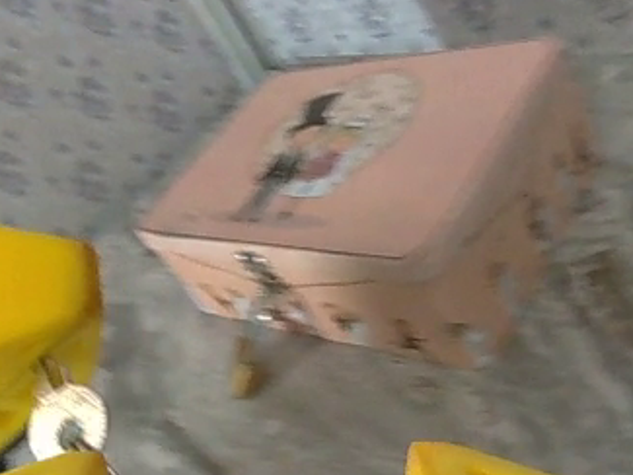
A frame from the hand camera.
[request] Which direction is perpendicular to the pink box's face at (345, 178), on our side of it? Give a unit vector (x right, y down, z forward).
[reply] (-0.48, -0.67, -0.57)
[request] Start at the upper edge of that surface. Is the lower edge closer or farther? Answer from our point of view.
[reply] closer
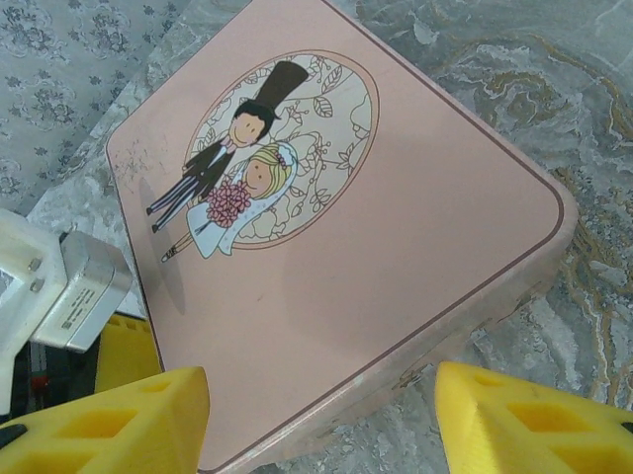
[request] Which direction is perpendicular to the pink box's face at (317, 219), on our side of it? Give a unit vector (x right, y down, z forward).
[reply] (-0.45, -0.33, -0.83)
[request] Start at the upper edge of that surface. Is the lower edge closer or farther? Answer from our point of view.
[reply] closer
